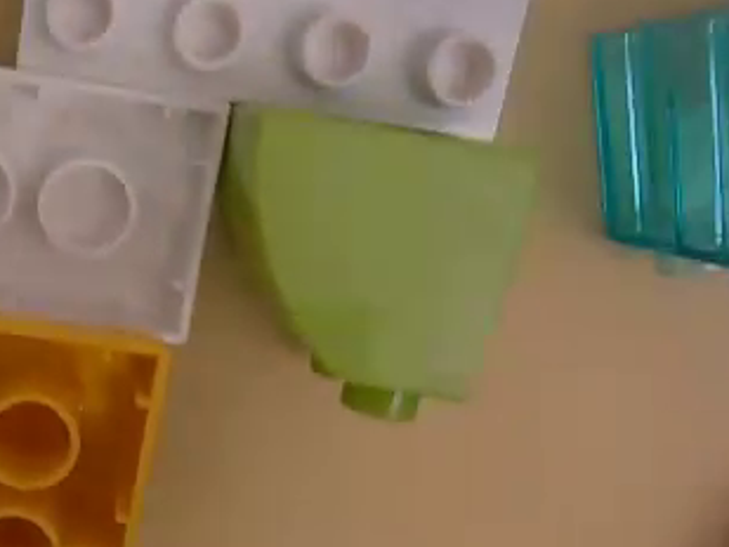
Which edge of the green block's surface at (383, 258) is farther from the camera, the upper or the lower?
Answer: The lower edge.
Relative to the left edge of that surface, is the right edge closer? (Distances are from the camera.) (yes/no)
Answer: No.
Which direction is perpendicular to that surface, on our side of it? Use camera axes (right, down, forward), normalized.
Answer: (0.22, 0.17, -0.96)
